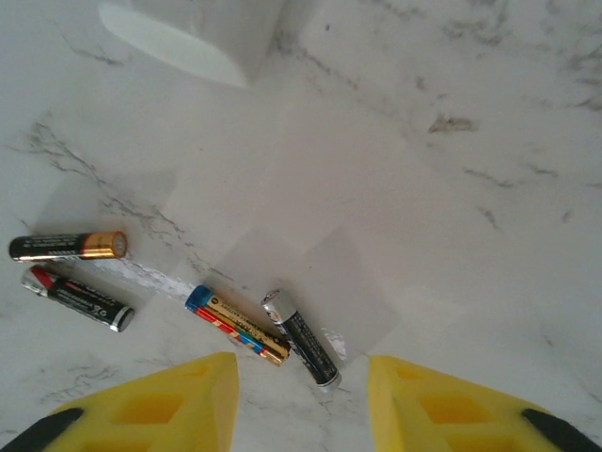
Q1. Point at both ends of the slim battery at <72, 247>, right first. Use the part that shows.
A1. <127, 244> and <8, 250>

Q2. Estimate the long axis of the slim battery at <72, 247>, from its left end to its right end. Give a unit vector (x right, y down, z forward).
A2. [0.99, -0.05, -0.13]

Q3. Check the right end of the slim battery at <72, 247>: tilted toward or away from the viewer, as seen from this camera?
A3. Toward.

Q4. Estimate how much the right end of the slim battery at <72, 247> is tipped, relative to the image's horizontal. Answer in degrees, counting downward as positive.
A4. -3

